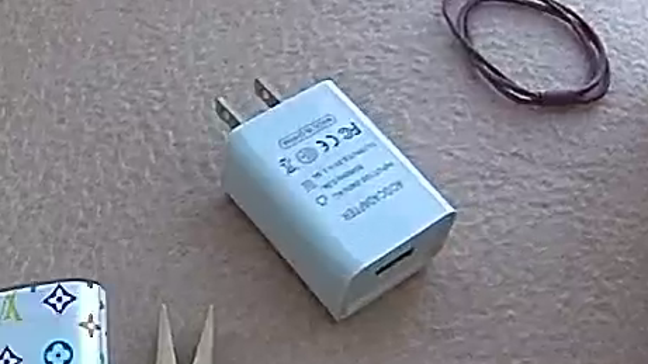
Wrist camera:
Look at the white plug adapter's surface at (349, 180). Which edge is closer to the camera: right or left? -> Left
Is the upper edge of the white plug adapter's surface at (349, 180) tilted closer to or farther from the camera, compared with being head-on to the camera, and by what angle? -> Farther by 36 deg
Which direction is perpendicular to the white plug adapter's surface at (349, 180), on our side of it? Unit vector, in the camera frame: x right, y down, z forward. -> (0.12, -0.59, -0.80)
